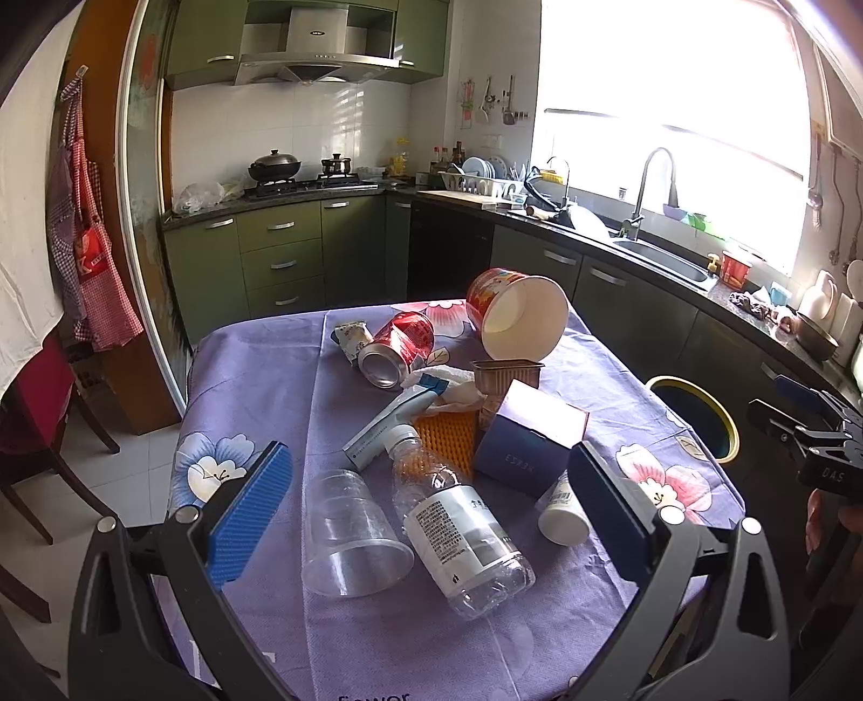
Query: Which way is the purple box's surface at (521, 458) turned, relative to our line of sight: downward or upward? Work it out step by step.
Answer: Normal (right, down, forward): [-0.46, 0.44, -0.77]
Result: Down
